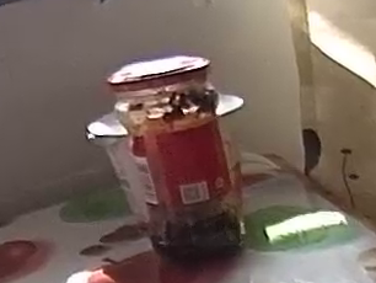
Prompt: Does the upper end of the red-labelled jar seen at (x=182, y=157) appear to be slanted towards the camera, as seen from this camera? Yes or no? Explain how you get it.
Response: Ends: upper (x=158, y=58); lower (x=204, y=259)
Axis, lower to upper (right, down, forward): x=-0.18, y=-0.95, z=-0.23
Result: Yes.

